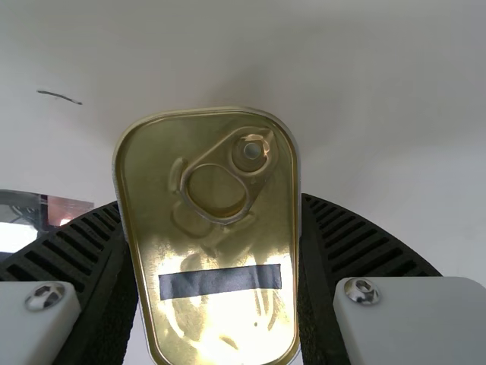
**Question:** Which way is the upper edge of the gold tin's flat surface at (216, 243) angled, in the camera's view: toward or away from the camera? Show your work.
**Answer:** Normal (right, down, forward): (0.08, 0.16, -0.98)
Result: toward the camera

